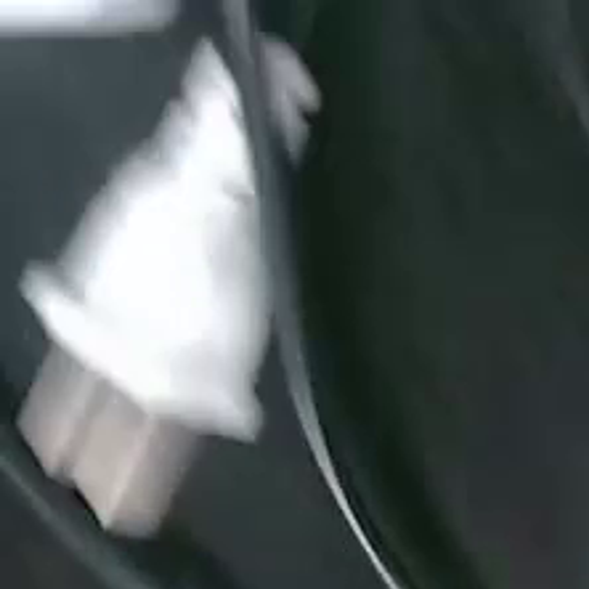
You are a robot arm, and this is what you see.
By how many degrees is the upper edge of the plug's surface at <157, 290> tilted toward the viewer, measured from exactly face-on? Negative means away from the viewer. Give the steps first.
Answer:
Normal (right, down, forward): [-0.31, 0.25, -0.92]
Result: 16
